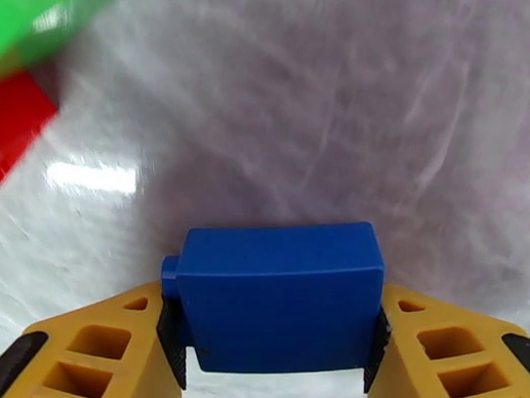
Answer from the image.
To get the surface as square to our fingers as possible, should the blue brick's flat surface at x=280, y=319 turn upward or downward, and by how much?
turn it 13 degrees downward

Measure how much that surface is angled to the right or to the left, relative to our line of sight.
1 degree to the left

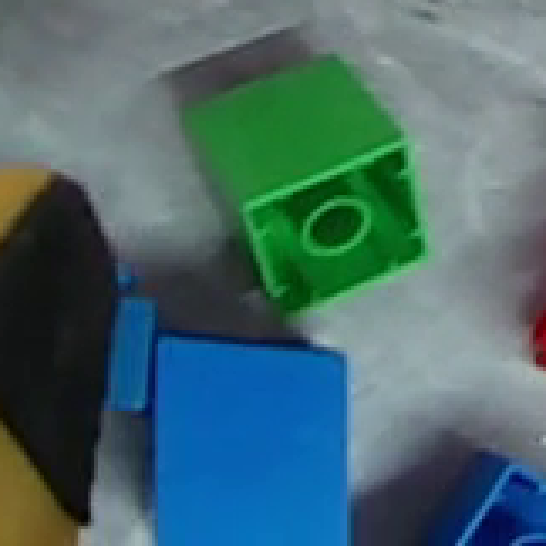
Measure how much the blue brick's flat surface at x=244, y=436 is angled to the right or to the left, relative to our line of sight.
8 degrees to the right

